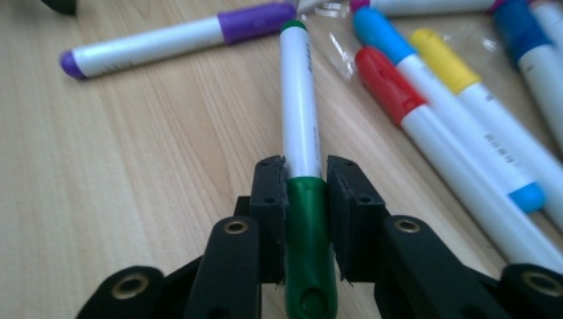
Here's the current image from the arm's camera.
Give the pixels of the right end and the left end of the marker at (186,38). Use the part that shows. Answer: (295,14) and (61,67)
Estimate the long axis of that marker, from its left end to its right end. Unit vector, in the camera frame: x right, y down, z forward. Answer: [0.95, -0.28, 0.13]
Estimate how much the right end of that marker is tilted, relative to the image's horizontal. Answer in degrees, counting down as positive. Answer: -13
